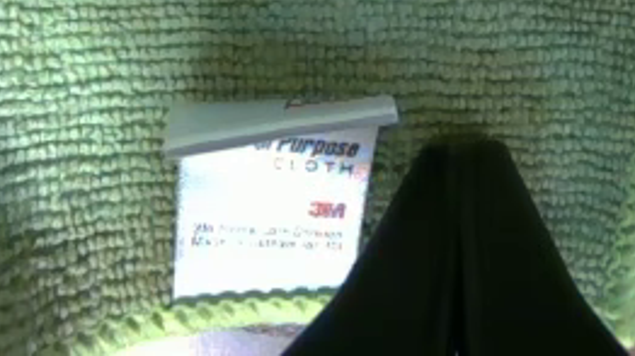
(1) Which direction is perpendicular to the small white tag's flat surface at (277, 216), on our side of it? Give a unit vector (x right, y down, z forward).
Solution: (-0.01, 0.58, -0.82)
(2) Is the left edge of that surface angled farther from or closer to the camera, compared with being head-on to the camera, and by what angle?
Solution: 4 degrees farther
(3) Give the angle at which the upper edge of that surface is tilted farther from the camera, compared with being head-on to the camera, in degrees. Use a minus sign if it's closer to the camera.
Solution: -38
